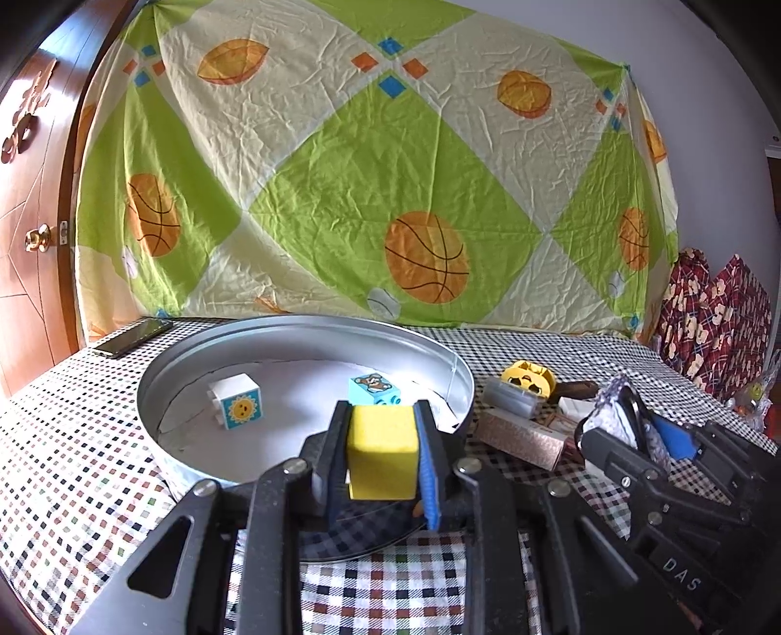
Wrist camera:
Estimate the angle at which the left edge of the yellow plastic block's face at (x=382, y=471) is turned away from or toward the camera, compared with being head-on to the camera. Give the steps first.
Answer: Normal (right, down, forward): [-0.03, 0.34, -0.94]
Result: Away by 5 degrees.
